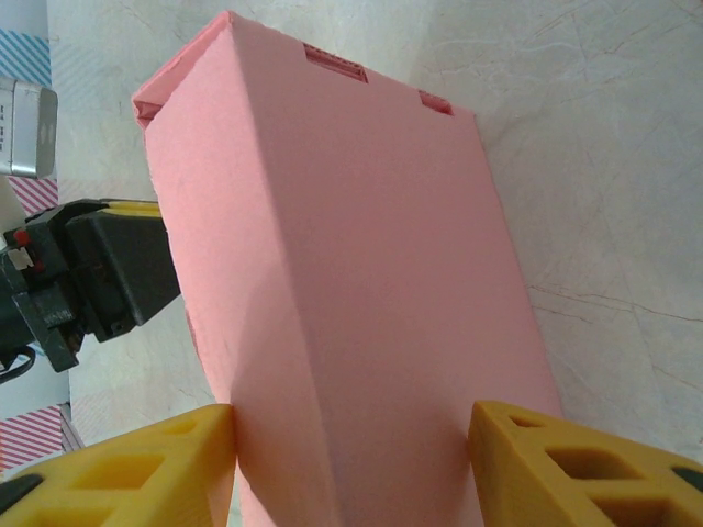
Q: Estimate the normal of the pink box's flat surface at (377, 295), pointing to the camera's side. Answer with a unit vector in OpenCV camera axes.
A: x=0.70, y=-0.25, z=-0.67
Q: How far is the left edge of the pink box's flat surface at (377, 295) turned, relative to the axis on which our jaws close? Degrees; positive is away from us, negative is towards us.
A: -44
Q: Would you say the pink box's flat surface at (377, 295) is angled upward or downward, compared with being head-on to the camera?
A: up
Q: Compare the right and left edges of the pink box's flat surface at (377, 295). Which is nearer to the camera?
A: left
